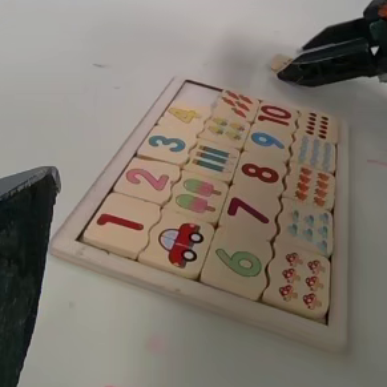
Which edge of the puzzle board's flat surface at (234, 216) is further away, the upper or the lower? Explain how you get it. Normal (right, down, forward): (0.17, -0.76, -0.63)
Result: The upper edge
